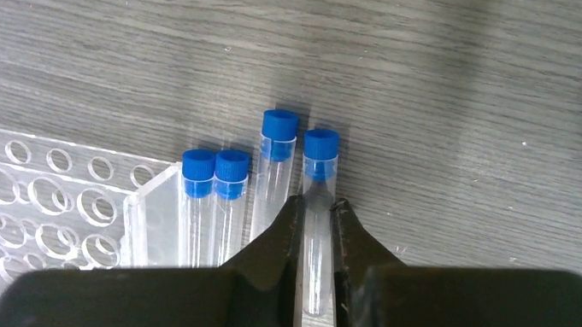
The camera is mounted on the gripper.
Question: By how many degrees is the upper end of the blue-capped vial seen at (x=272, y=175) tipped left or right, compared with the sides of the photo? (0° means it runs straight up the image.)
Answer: 11 degrees right

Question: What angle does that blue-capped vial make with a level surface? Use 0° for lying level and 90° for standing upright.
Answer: 10 degrees

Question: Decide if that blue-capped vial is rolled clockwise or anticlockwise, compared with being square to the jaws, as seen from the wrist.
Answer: clockwise

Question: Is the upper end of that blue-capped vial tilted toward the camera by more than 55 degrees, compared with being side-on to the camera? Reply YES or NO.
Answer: NO

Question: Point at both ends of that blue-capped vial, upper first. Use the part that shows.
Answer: (x=285, y=110) and (x=259, y=242)

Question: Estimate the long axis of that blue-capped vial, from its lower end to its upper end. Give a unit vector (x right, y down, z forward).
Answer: [0.18, -0.82, -0.54]

